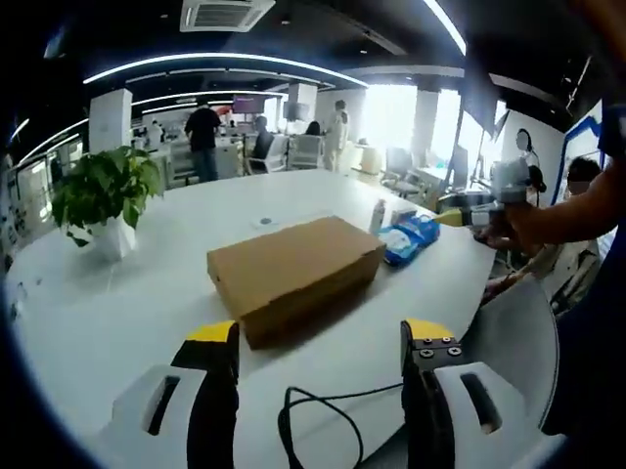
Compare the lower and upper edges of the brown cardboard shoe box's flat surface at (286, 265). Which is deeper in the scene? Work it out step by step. Normal (right, down, forward): x=0.06, y=-0.86, z=-0.51
Result: upper
